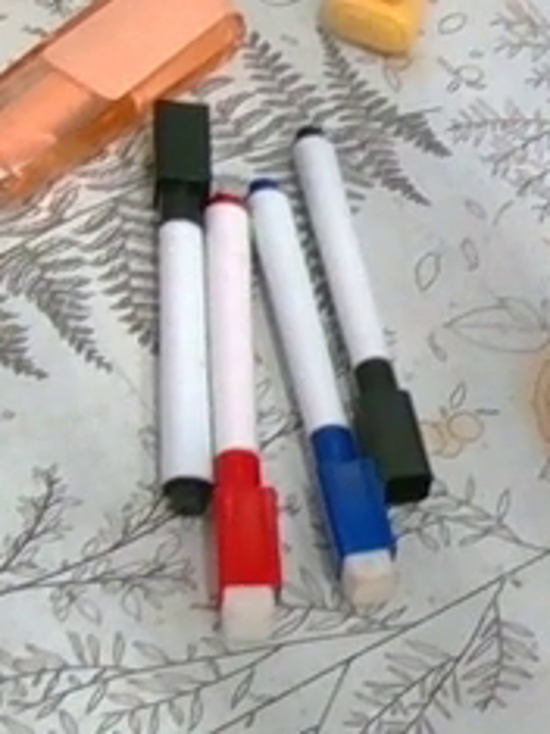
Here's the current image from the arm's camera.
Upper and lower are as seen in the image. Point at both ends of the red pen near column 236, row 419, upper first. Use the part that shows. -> column 222, row 192 and column 251, row 639
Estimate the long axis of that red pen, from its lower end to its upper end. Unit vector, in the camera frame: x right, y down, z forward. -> x=-0.04, y=-0.80, z=0.60
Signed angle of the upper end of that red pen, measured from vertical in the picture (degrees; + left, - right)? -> 4
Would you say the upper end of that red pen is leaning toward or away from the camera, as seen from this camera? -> Away from the camera
